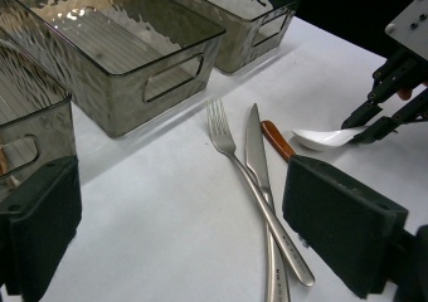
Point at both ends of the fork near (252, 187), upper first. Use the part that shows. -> (203, 105) and (310, 285)
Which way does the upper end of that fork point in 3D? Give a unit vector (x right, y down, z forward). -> (-0.40, -0.74, 0.54)
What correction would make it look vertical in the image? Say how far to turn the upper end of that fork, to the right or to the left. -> turn it 31 degrees right
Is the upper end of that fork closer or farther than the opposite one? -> farther
